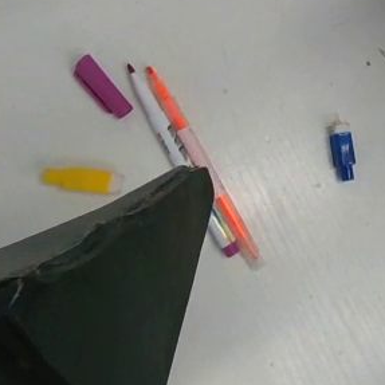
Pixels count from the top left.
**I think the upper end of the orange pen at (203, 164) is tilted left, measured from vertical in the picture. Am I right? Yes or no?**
yes

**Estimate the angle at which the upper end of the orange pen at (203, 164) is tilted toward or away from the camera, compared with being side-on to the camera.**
2 deg away

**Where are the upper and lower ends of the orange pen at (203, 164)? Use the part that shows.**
(149, 67) and (257, 259)

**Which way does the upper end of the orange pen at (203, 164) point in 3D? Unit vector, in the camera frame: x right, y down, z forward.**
x=-0.49, y=-0.87, z=0.00

